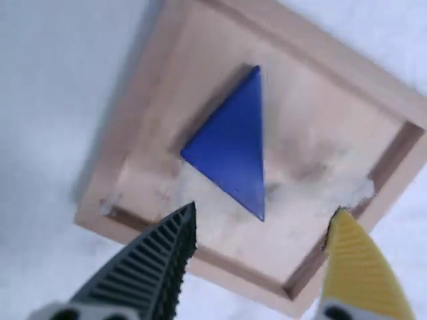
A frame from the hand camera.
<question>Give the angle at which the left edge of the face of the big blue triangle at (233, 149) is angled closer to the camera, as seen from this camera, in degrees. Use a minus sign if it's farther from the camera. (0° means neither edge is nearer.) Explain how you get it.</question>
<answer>Normal (right, down, forward): (0.01, 0.33, -0.94)
Result: 5</answer>
